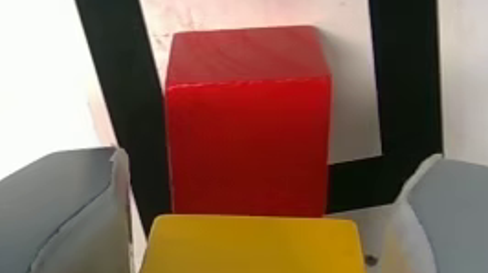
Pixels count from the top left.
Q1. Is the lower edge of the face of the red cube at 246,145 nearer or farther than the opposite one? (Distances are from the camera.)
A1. Farther.

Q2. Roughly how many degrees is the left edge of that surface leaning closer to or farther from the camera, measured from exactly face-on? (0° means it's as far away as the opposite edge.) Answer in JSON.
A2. {"direction": "closer", "degrees": 2}

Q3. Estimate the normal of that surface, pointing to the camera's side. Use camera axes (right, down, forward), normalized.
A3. [0.03, 0.42, -0.91]

